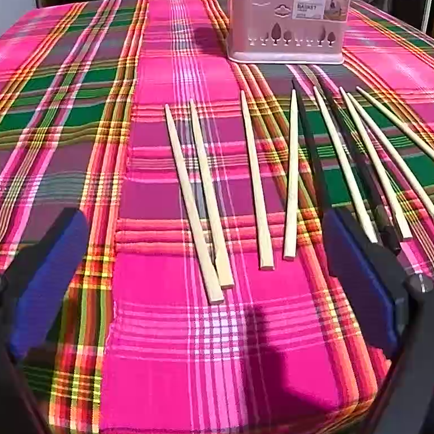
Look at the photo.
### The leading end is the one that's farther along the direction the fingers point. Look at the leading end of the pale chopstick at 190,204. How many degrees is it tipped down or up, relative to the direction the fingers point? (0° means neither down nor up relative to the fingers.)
Up by 17 deg.

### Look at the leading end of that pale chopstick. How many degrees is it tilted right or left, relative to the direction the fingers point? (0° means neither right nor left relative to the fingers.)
Left by 12 deg.

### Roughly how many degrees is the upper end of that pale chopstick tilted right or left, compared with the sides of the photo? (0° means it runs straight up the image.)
Left by 14 deg.

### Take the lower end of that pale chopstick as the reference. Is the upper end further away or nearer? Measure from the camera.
Further away.

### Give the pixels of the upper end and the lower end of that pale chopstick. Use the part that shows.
166,104 and 216,303

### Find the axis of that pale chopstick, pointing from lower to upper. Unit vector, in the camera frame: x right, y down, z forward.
[-0.24, -0.74, 0.64]

